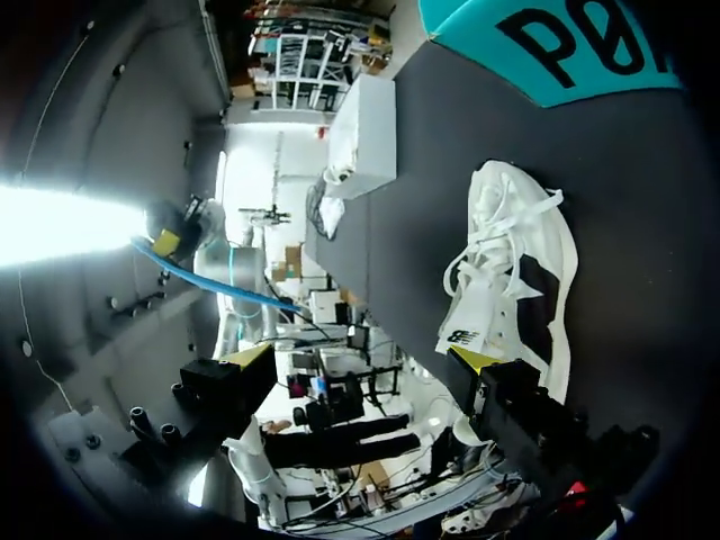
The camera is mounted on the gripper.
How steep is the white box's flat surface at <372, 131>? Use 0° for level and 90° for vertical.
87°

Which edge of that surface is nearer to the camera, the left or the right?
Left

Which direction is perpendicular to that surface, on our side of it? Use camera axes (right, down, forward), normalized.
[0.34, 0.16, -0.93]

